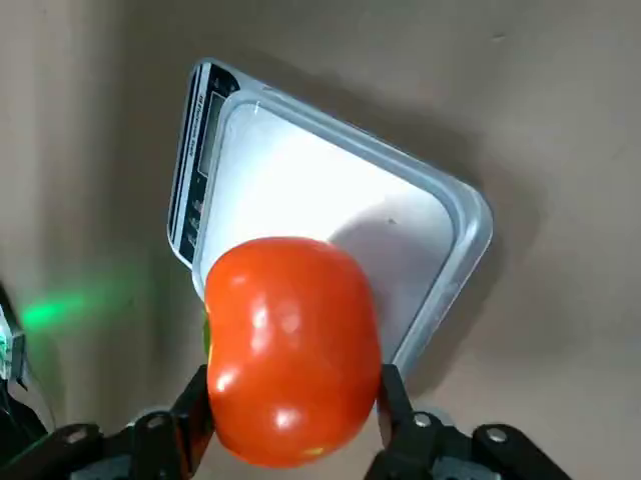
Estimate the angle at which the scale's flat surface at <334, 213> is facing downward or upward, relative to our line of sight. down by 13°
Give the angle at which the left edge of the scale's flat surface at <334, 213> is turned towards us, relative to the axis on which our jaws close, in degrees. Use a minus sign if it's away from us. -33
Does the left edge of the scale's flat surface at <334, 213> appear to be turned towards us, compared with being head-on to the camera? no
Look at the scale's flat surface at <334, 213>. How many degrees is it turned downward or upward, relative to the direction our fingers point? down by 10°
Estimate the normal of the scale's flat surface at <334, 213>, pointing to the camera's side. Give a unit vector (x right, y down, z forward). [-0.55, 0.24, -0.80]
